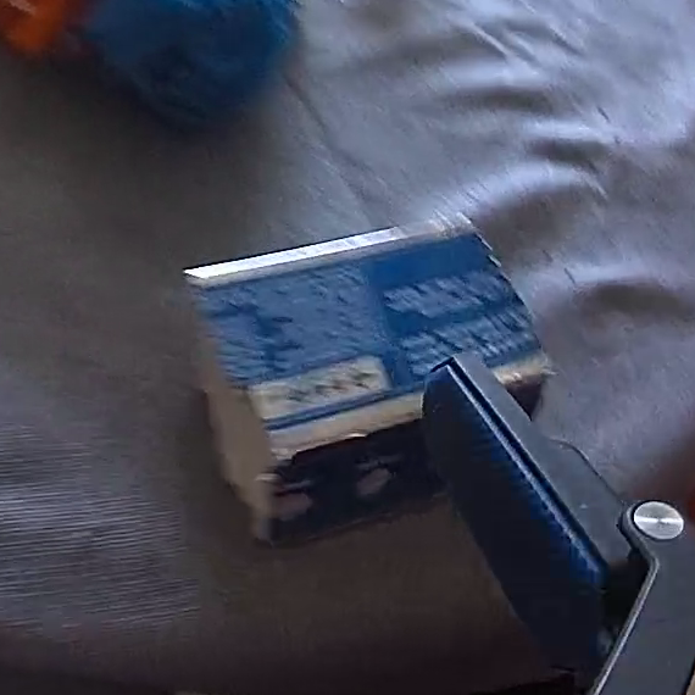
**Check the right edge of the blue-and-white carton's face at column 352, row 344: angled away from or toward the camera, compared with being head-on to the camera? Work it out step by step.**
Normal (right, down, forward): x=0.25, y=-0.49, z=-0.84
Result: away from the camera

